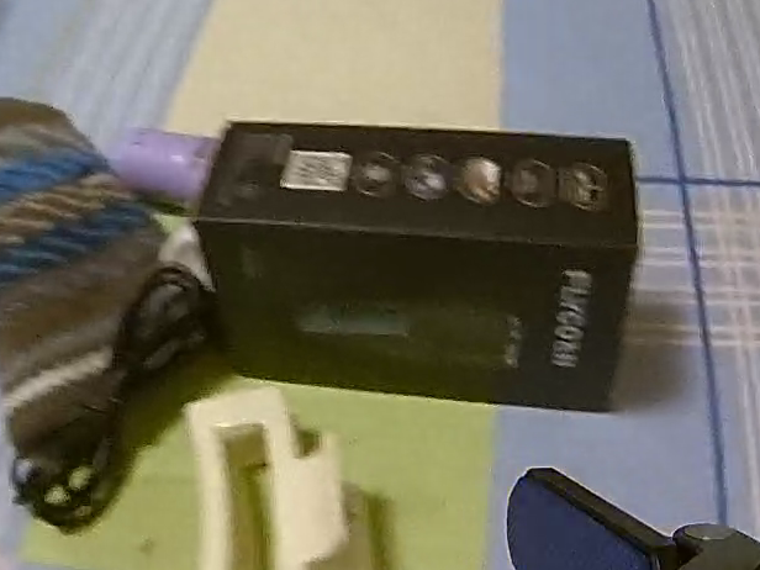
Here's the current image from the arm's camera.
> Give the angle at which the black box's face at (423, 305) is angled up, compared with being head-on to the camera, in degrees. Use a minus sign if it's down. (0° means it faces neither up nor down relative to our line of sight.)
-50
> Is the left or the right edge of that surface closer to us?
the right edge
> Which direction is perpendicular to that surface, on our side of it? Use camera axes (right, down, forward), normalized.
(-0.16, 0.75, -0.64)
